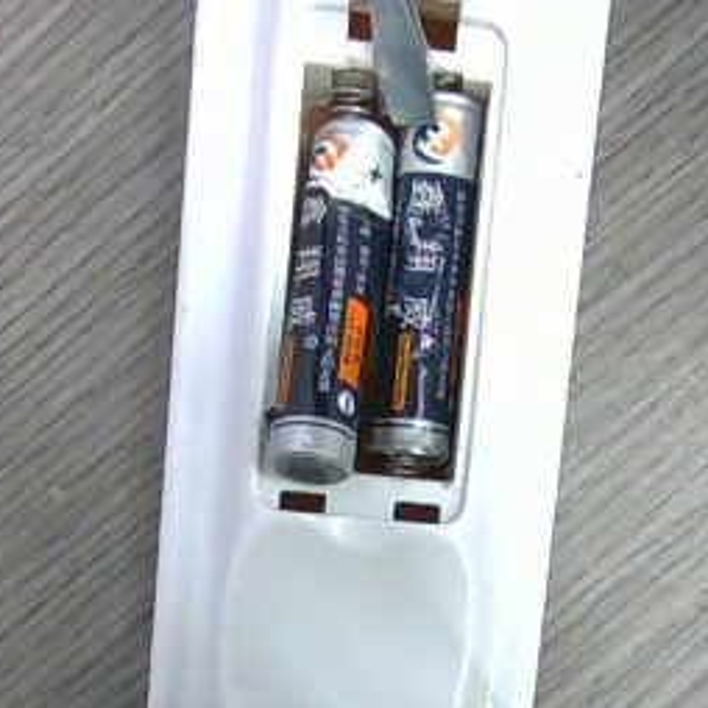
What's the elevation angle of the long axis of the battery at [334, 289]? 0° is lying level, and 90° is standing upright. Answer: 7°
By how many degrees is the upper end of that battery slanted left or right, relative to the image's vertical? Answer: 8° right
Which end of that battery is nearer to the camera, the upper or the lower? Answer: The lower end
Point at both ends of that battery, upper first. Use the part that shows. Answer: [366, 72] and [306, 484]
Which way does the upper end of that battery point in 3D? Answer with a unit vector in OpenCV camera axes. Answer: x=0.14, y=-0.95, z=0.28
